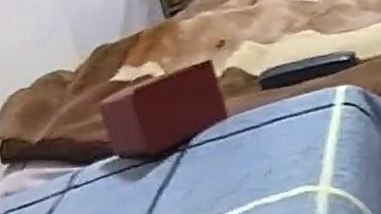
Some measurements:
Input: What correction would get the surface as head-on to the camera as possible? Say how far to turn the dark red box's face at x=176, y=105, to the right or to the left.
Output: Turn it 26° left.
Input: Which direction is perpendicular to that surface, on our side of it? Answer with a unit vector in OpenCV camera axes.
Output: x=0.46, y=-0.08, z=-0.88
